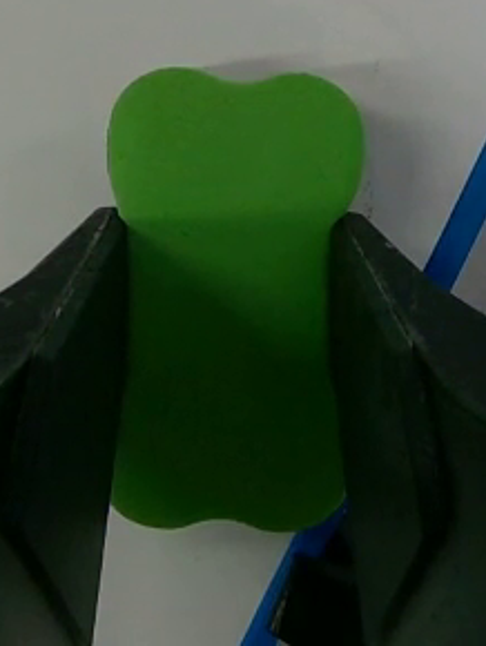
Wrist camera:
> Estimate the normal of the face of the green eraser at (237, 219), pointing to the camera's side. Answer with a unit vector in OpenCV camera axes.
x=0.05, y=0.13, z=-0.99
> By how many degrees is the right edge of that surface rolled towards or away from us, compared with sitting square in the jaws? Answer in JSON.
{"direction": "away", "degrees": 2}
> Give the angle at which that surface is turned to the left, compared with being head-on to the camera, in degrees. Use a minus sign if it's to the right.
-3
